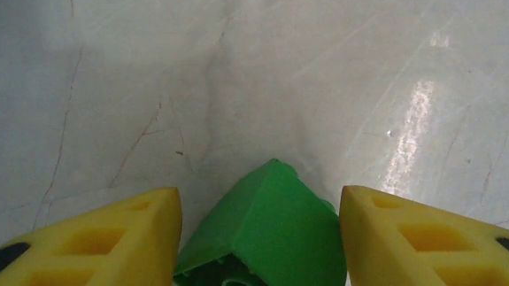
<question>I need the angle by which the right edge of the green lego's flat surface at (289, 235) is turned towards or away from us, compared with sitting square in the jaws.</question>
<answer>away by 34°</answer>
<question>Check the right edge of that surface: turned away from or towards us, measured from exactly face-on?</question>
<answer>away</answer>
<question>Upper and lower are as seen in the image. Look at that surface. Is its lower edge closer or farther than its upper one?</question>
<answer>closer</answer>
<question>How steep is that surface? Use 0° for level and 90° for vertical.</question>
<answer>43°</answer>
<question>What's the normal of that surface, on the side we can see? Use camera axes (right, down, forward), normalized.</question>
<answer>x=0.55, y=-0.40, z=-0.74</answer>
